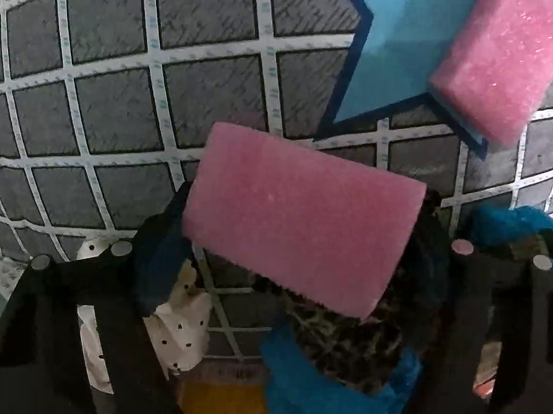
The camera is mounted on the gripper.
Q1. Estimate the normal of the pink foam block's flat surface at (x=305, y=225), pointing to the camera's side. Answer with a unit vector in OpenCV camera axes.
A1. (-0.20, 0.02, -0.98)

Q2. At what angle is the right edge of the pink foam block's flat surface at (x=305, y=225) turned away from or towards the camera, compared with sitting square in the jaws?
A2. towards by 9 degrees

